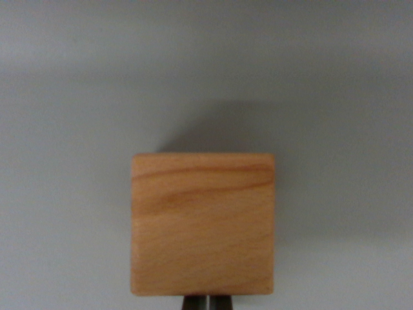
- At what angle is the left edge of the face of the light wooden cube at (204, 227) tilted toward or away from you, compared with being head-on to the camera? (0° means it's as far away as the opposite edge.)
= Away from me by 1°.
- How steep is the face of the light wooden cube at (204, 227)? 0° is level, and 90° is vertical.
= 3°.
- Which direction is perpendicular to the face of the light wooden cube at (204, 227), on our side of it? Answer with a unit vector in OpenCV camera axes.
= [-0.01, 0.01, -1.00]
